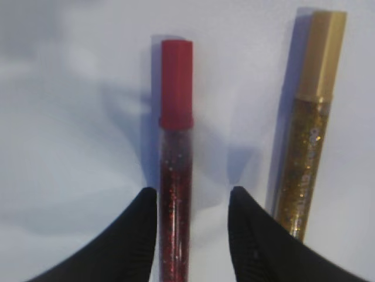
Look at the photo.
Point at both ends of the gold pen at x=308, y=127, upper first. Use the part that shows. x=330, y=11 and x=287, y=236
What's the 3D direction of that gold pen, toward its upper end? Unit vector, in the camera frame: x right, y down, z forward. [0.05, -0.94, -0.35]
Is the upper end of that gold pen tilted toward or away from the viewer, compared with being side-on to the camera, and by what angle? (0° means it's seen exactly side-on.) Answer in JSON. {"direction": "toward", "degrees": 17}
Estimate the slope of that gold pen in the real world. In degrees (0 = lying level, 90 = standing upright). 1 deg
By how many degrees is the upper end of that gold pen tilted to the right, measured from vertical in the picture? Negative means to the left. 11
